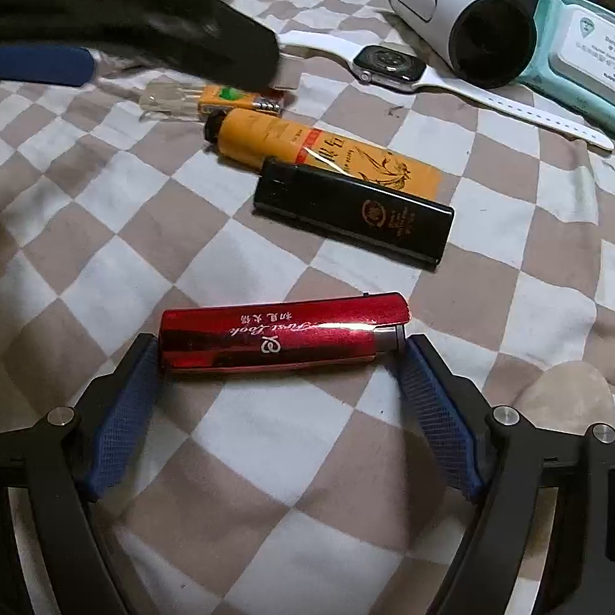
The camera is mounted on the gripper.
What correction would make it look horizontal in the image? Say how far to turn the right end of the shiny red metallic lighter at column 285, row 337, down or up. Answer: Turn it 5 deg down.
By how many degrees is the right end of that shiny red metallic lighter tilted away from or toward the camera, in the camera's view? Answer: 1 deg away.
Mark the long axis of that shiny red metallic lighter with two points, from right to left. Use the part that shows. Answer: column 410, row 322 and column 159, row 344
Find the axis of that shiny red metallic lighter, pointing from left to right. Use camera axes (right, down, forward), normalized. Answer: [0.99, -0.09, 0.09]
